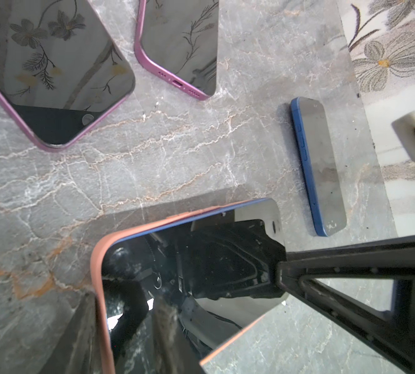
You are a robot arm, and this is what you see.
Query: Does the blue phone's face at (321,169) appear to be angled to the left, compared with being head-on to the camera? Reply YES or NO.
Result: NO
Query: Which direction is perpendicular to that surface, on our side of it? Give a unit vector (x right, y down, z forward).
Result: x=0.76, y=-0.13, z=-0.63
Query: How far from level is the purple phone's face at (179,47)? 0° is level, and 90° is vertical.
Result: 1 degree
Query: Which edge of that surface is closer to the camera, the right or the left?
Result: the left edge
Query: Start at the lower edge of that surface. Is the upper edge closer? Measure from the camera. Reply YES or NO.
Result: NO
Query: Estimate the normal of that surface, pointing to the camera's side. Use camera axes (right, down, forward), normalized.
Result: x=0.76, y=-0.15, z=-0.63
